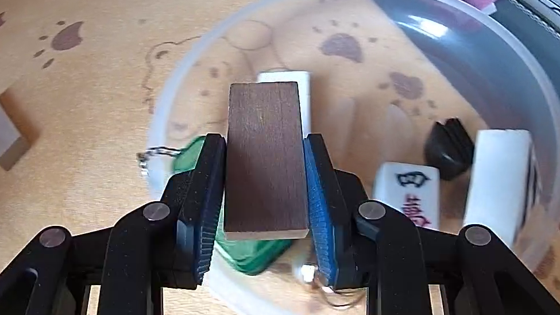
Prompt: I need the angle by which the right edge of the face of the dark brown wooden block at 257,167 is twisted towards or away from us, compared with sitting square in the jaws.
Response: 1 degree away

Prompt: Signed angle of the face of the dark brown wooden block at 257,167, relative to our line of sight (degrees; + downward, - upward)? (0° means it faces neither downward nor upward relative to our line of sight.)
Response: -26

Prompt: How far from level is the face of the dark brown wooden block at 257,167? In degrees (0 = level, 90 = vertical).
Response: 8 degrees

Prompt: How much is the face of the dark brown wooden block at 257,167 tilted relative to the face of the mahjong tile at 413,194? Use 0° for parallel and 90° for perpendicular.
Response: 3 degrees

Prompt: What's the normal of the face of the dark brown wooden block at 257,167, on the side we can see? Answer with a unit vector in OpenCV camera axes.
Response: [0.04, -0.46, -0.89]

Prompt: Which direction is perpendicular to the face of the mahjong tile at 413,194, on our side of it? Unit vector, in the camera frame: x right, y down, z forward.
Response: [0.00, -0.48, -0.88]

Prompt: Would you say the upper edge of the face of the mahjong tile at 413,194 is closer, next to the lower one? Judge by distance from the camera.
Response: no

